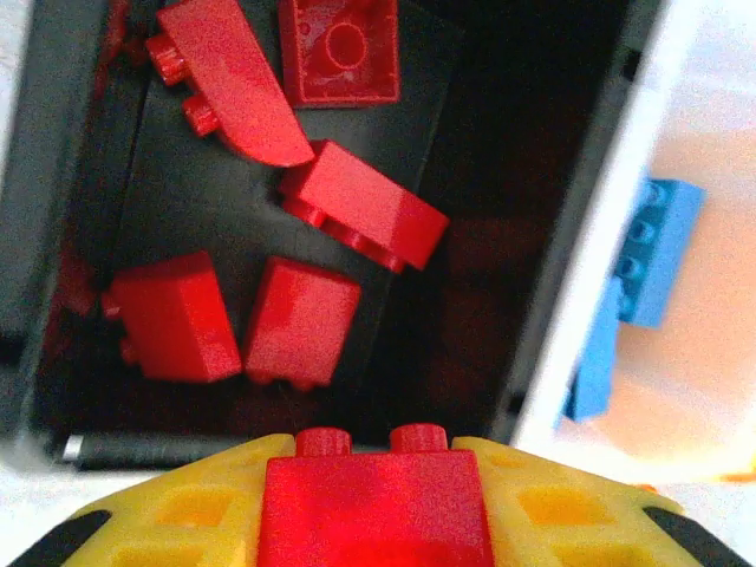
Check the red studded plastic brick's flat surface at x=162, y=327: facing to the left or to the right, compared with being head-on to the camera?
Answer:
Left.
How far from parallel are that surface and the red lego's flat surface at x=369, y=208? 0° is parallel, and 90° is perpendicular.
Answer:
39 deg.
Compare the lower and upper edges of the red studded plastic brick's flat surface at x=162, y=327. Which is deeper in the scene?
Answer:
Lower.
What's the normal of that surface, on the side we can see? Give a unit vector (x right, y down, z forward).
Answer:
(-0.25, 0.34, -0.91)
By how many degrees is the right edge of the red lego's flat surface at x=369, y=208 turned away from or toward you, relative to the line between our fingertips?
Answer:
23 deg away.
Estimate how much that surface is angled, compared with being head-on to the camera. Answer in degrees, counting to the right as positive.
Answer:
23
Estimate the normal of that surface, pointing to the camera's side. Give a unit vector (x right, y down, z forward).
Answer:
(0.41, 0.23, -0.89)
